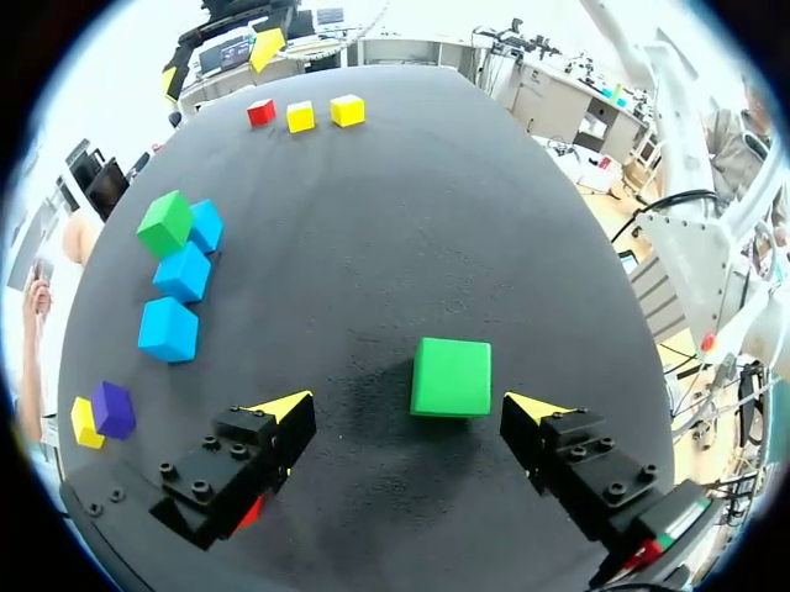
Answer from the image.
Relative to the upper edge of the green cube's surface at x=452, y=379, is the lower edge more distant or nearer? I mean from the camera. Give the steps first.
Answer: Normal (right, down, forward): (0.01, -0.48, -0.88)
Result: Nearer.
